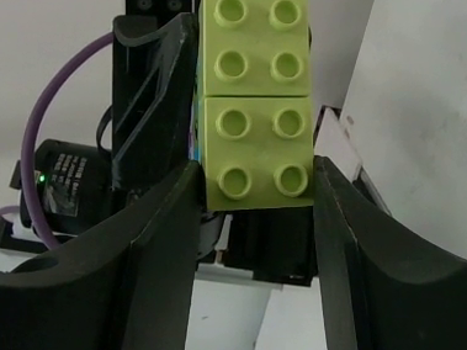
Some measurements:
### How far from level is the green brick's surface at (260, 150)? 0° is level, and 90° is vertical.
87 deg

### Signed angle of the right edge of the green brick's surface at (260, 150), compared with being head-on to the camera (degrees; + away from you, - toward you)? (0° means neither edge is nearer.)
7

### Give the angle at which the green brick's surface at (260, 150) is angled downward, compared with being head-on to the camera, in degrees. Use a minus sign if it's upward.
-3

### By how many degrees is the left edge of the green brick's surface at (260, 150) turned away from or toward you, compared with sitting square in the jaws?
9 deg toward me

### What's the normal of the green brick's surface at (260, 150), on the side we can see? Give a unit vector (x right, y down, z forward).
[0.06, -0.01, -1.00]

